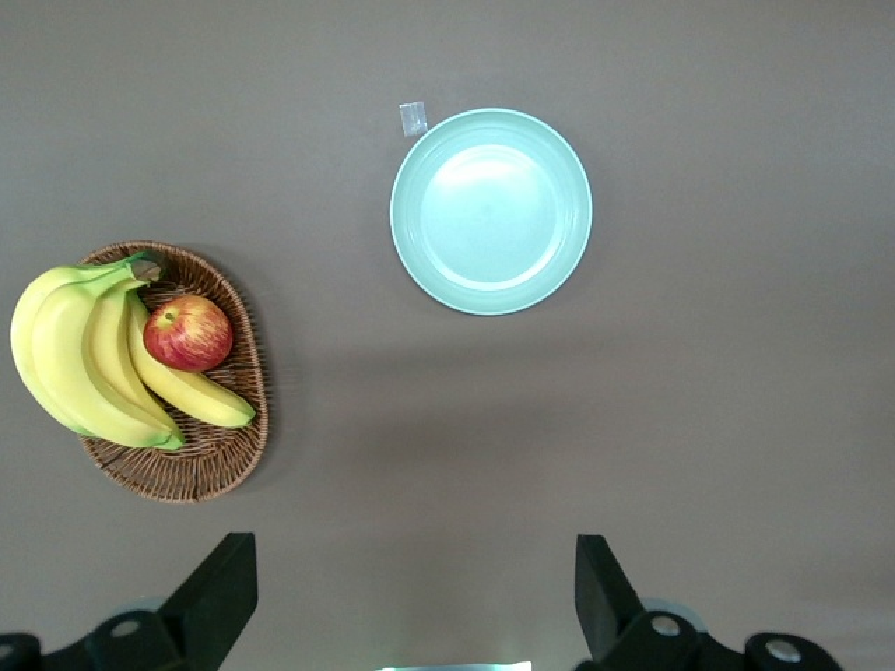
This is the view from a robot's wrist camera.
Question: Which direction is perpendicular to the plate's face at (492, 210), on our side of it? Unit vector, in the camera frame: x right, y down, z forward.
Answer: x=0.02, y=0.19, z=-0.98

